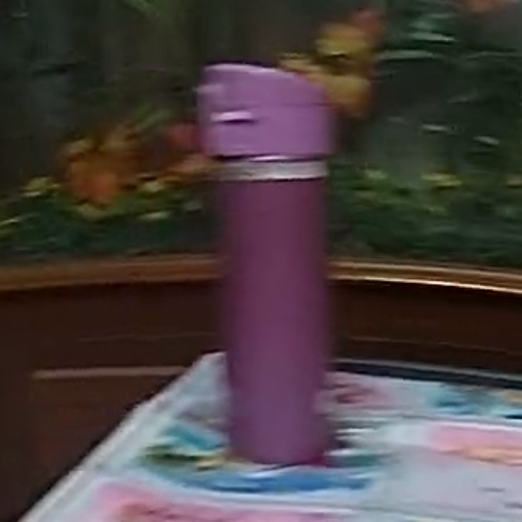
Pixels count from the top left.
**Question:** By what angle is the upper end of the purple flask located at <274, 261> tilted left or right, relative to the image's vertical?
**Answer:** 3 deg left

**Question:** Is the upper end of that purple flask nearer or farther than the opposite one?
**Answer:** nearer

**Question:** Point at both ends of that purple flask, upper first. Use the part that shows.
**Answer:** <264, 62> and <283, 464>

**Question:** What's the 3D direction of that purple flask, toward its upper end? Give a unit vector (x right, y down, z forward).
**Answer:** x=-0.05, y=-0.99, z=-0.16

